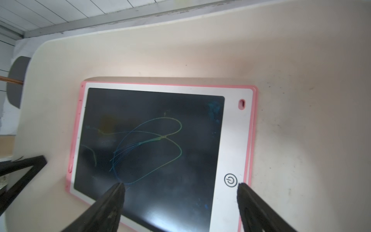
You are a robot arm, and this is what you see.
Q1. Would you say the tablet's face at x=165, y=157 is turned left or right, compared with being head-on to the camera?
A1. left

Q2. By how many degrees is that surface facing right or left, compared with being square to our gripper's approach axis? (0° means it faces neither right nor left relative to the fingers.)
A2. left by 24°

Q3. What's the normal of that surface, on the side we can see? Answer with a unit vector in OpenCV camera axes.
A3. x=-0.33, y=-0.07, z=-0.94

